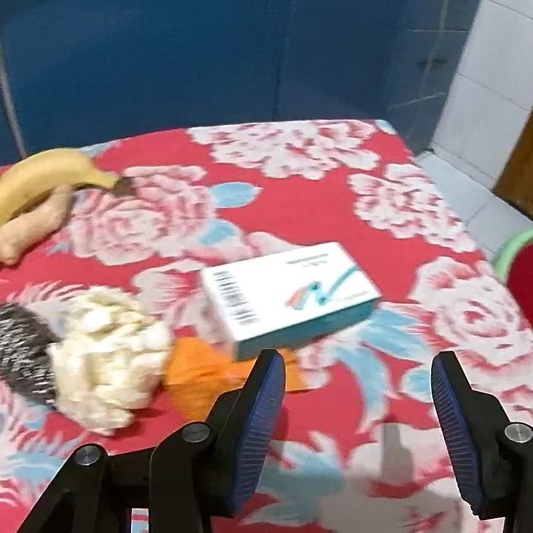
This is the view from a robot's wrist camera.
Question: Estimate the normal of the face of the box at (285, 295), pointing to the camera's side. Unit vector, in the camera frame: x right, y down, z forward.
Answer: [0.16, -0.70, -0.70]

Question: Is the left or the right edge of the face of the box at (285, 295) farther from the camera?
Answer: The right edge

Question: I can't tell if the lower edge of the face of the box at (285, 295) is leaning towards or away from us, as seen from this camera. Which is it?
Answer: Towards us

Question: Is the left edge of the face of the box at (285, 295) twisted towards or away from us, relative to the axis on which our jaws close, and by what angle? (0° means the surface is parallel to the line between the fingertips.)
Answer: Towards us by 18°

